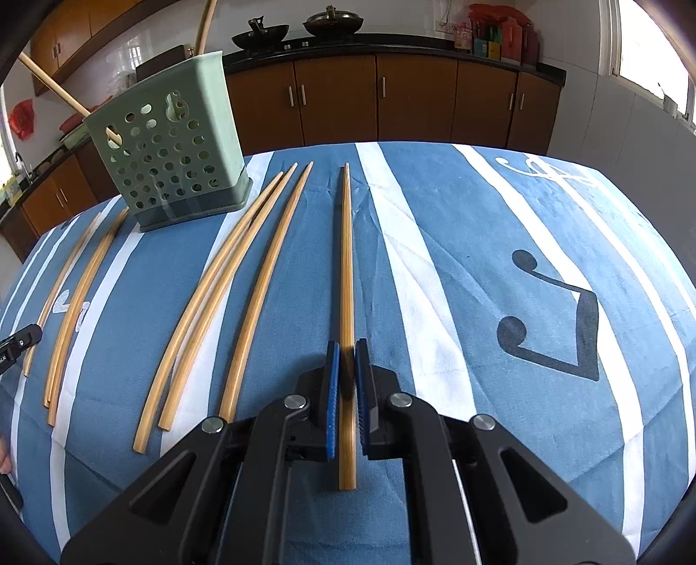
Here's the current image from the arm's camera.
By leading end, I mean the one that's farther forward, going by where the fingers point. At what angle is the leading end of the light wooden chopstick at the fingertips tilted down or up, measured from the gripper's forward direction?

up by 35 degrees

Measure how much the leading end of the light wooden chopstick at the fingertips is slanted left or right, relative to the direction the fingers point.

0 degrees

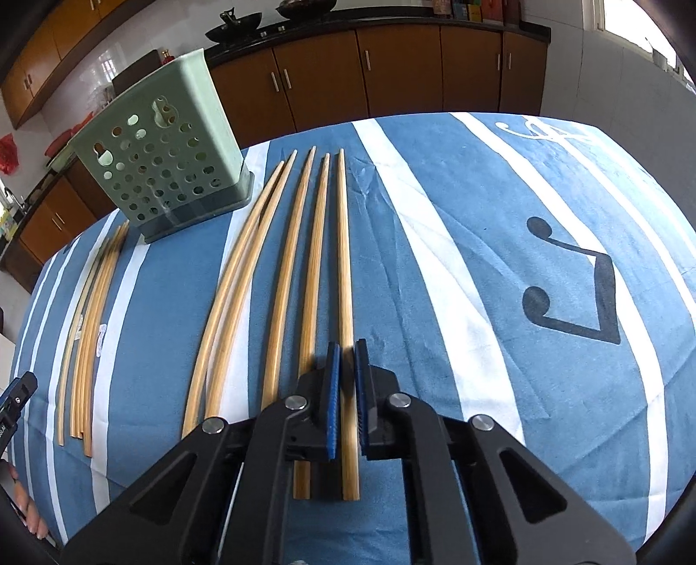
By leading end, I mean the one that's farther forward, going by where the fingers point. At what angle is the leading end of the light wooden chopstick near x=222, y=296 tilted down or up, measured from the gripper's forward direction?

up by 41 degrees

